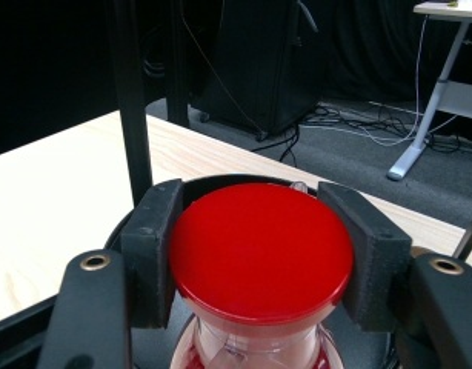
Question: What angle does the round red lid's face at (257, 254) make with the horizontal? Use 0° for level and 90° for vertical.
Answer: 3°.

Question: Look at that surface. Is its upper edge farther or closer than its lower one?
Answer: Farther.

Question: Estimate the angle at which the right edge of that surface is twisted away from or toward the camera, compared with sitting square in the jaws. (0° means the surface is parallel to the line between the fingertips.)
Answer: Toward by 1°.

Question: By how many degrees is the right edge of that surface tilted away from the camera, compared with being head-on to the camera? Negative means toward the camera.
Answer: 6

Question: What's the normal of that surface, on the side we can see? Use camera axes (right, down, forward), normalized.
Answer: x=0.03, y=-0.79, z=-0.61

